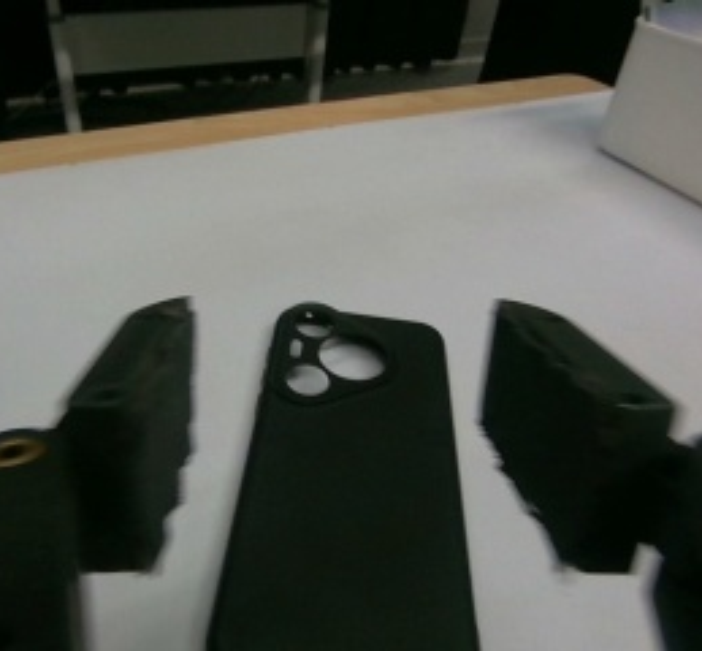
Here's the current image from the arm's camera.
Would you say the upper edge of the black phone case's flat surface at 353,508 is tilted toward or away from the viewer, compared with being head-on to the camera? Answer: away
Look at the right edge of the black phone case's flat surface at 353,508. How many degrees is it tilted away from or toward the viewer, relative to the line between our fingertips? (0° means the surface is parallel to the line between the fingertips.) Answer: 4° away
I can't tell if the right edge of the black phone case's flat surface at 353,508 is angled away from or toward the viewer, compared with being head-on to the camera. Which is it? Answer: away
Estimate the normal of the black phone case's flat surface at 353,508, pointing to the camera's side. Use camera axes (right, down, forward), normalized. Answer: [0.15, -0.75, -0.64]
